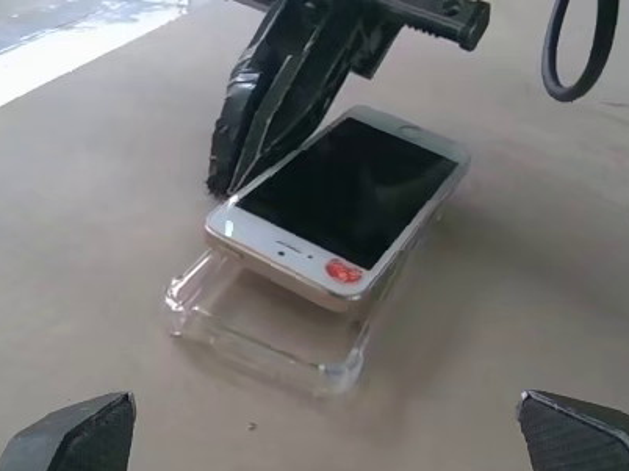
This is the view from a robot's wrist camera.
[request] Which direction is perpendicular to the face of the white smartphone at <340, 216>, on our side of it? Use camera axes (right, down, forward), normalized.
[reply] x=0.20, y=-0.78, z=-0.59
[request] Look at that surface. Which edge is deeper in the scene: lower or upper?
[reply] Upper.
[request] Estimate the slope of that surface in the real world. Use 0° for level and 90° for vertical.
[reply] 2 degrees.
